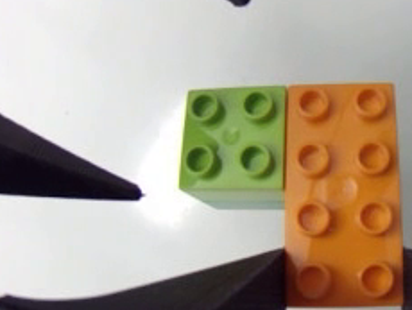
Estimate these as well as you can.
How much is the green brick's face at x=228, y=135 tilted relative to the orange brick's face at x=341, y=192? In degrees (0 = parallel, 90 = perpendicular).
1°
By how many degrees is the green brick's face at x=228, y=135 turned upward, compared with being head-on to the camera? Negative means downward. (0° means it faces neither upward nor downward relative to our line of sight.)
20
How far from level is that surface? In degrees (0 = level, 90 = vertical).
9°
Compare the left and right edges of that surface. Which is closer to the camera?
right
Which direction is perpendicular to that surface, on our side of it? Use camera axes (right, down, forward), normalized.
x=-0.33, y=-0.28, z=-0.90
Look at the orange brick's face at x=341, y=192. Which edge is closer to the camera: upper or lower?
lower
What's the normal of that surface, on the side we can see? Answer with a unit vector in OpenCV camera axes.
x=-0.35, y=-0.27, z=-0.90
